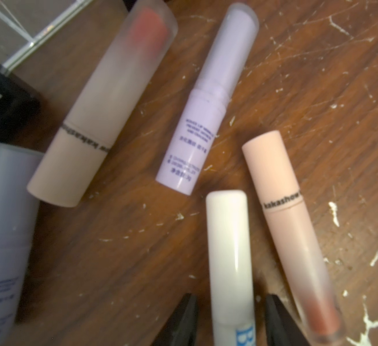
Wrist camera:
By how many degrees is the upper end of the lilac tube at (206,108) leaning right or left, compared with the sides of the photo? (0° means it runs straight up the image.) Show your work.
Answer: Ends: upper (250,8); lower (170,188)
Result: 24° right
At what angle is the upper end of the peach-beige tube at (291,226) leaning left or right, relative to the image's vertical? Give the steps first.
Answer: Ends: upper (261,134); lower (328,343)
Result: 18° left
